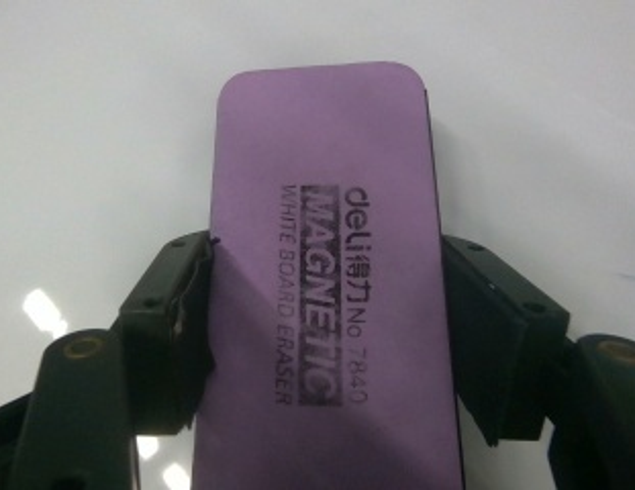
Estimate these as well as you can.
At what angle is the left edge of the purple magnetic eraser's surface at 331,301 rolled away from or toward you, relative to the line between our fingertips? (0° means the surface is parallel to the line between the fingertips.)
away from me by 7 degrees
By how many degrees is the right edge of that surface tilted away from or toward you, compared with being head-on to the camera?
0 degrees
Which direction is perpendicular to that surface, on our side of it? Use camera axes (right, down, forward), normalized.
x=-0.02, y=-0.24, z=-0.97
